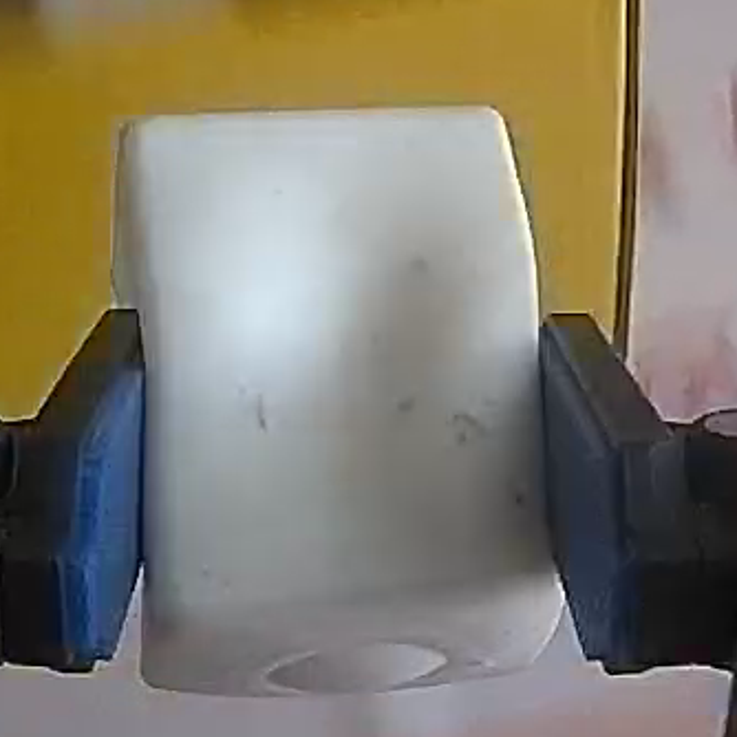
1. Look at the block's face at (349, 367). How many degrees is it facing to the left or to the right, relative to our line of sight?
Right by 2 degrees.
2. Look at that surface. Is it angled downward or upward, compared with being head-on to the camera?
Up.
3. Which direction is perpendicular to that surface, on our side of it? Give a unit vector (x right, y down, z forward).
x=0.04, y=-0.42, z=-0.91
